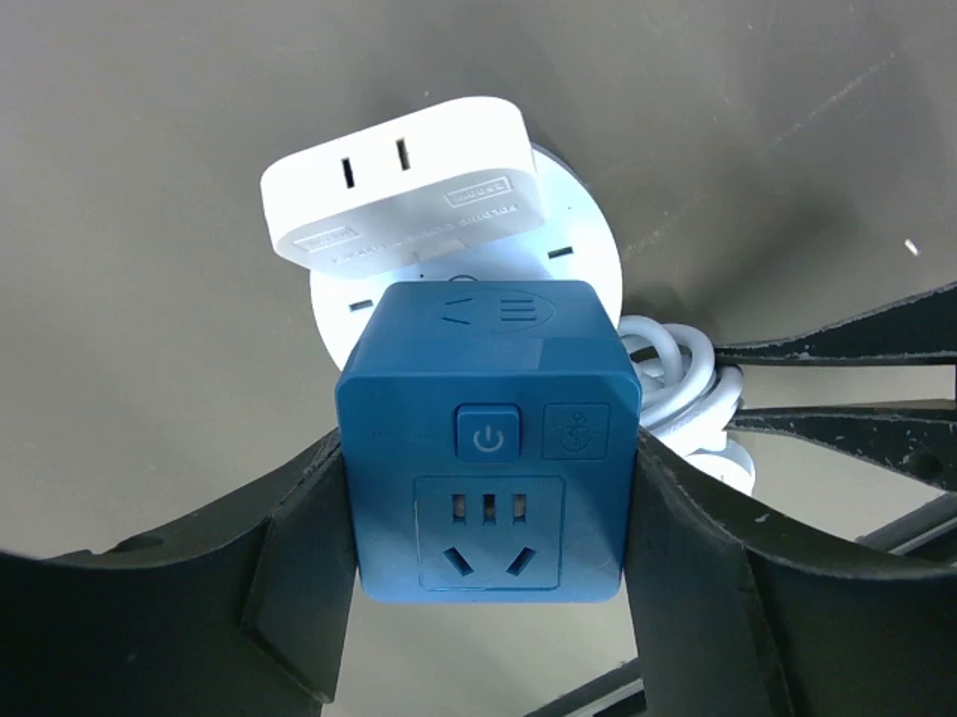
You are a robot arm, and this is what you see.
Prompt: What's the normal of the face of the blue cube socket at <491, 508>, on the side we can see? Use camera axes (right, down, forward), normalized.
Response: (-0.03, 0.37, -0.93)

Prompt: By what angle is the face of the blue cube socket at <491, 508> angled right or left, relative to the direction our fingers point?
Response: 0 deg

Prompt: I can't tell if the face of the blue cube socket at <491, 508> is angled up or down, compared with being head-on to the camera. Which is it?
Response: Down

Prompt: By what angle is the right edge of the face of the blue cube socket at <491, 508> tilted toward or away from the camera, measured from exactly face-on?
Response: Toward the camera by 1 deg

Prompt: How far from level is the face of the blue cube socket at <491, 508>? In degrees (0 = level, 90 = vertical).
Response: 4 deg

